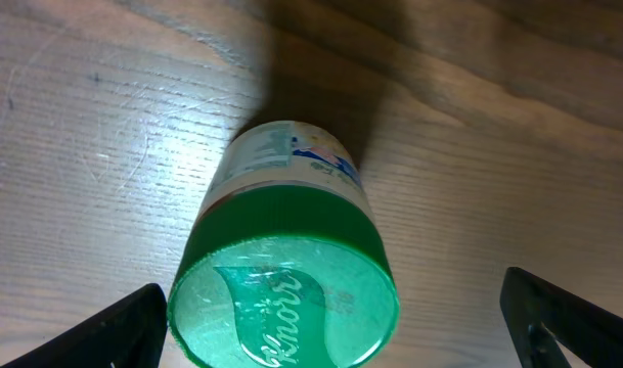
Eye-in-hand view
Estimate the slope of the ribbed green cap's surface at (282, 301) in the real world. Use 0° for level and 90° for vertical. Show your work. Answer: Normal (right, down, forward): (0.06, 0.34, -0.94)
Up: (0.05, 0.50, -0.87)
Result: 10 deg.
